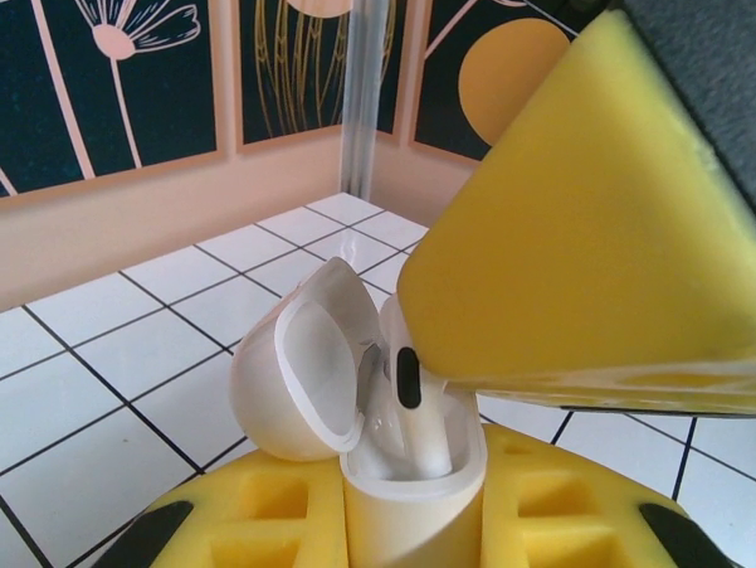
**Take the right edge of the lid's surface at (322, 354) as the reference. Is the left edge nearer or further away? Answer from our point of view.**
Nearer

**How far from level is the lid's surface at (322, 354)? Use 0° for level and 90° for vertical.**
50°

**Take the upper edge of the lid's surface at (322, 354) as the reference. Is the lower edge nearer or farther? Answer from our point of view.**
Nearer

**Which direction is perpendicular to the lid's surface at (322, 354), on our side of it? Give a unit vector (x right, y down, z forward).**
[0.82, -0.47, -0.32]

